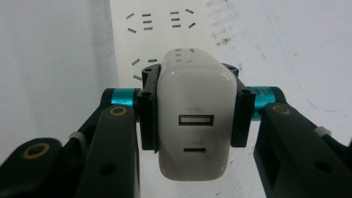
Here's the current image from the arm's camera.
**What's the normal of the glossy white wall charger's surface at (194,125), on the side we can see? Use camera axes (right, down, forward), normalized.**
(0.00, 0.35, -0.94)

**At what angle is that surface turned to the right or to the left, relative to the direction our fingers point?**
left by 1°

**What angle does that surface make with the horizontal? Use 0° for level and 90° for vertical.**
27°

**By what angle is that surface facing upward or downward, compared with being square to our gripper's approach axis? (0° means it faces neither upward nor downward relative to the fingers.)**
0°

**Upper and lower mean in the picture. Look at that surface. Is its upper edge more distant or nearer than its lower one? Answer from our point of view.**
nearer

